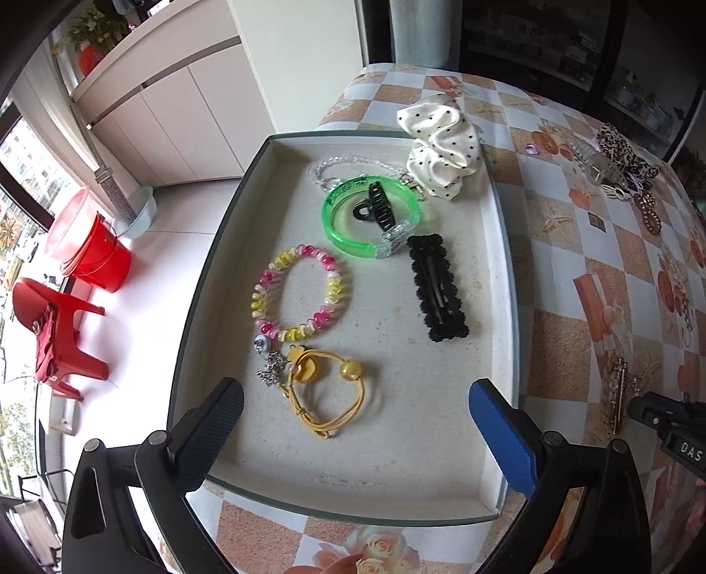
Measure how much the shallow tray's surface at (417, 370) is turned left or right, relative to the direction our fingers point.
6° left
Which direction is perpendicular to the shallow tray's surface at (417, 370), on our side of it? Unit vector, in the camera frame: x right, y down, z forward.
(-0.09, -0.41, -0.91)
